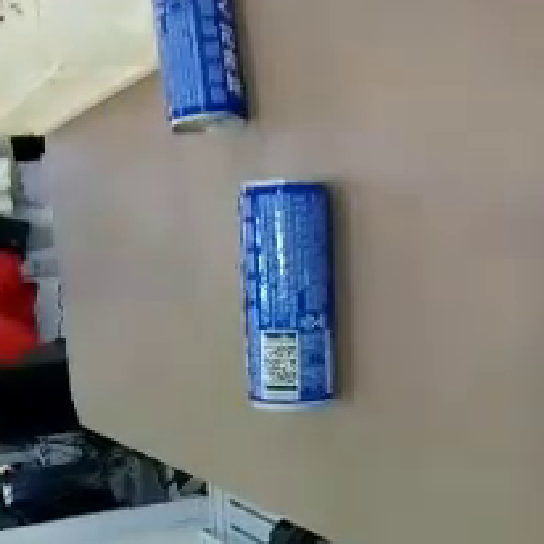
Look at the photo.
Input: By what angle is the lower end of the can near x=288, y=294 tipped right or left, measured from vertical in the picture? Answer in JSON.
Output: {"direction": "right", "degrees": 2}
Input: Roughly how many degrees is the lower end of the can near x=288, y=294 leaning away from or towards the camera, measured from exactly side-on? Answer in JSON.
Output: {"direction": "none", "degrees": 0}
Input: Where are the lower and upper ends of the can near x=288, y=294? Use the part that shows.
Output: x=291, y=408 and x=284, y=180
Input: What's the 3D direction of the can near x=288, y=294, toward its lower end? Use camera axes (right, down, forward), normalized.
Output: (0.03, 1.00, -0.03)
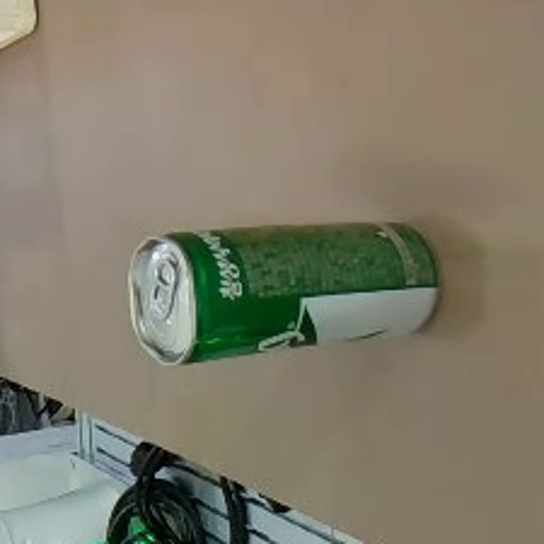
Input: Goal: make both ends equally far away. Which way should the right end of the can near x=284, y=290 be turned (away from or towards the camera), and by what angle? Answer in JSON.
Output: {"turn": "towards", "degrees": 34}
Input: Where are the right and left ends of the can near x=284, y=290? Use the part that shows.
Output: x=438, y=277 and x=130, y=307
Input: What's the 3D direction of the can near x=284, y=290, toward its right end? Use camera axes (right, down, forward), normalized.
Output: (0.84, -0.09, 0.53)
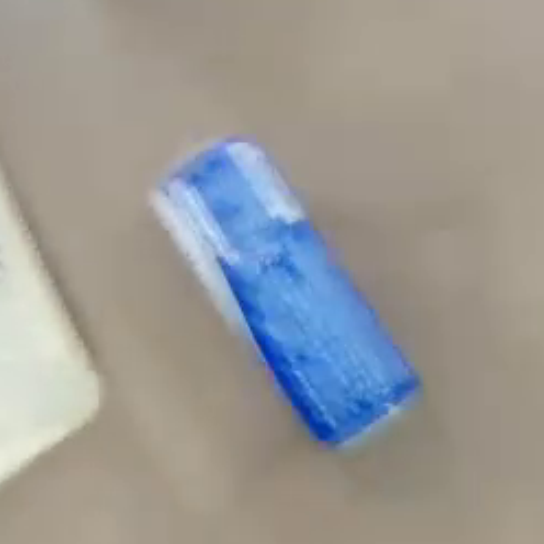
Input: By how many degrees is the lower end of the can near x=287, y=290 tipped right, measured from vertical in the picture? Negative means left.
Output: 34
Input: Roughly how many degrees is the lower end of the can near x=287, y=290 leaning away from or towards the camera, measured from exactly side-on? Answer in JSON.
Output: {"direction": "towards", "degrees": 6}
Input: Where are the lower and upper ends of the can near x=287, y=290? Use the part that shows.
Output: x=380, y=427 and x=197, y=152
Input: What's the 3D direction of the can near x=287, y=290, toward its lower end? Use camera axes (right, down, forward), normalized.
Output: (0.56, 0.82, -0.12)
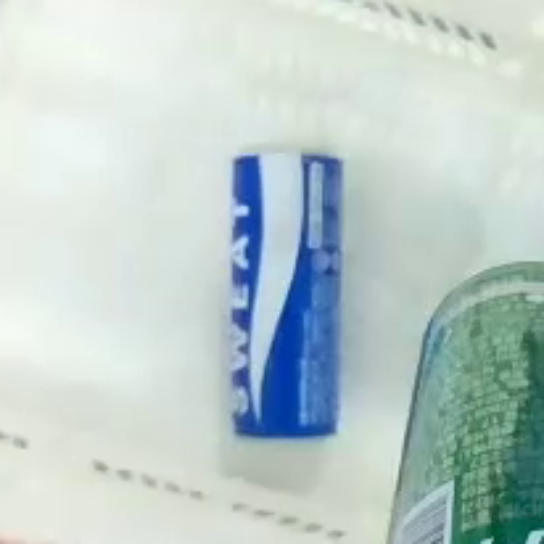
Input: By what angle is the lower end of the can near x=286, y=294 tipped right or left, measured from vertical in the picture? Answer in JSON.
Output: {"direction": "left", "degrees": 1}
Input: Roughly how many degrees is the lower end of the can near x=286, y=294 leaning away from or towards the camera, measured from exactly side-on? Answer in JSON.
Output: {"direction": "away", "degrees": 1}
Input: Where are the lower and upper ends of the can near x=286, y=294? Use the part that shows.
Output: x=286, y=436 and x=290, y=151
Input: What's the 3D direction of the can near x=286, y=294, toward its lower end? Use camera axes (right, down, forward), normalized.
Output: (-0.02, 1.00, 0.00)
